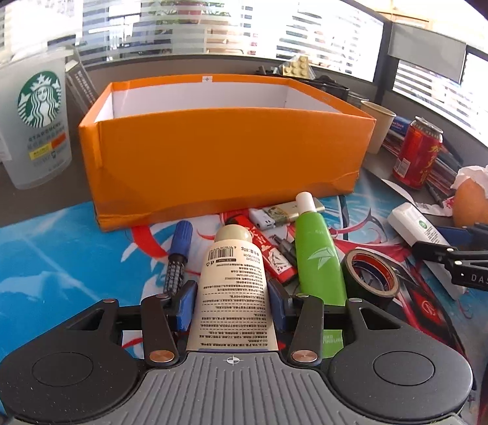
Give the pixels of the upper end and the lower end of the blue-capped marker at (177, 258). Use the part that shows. (186, 220) and (170, 295)
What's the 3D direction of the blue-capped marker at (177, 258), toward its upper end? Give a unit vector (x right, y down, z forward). (0.00, -0.68, 0.73)
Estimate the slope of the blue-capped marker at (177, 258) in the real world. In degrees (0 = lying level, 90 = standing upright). 3°.
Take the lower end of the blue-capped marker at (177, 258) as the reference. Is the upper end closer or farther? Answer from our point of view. Farther.
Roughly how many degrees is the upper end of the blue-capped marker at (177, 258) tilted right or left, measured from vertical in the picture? Right by 12°.
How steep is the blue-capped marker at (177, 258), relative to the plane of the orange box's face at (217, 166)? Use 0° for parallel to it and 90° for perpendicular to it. 70°.
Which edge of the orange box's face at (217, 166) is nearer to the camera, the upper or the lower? Upper.
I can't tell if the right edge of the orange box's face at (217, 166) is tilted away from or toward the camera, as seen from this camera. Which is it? Away.
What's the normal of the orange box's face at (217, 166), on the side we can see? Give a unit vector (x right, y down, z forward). (0.35, 0.60, -0.72)
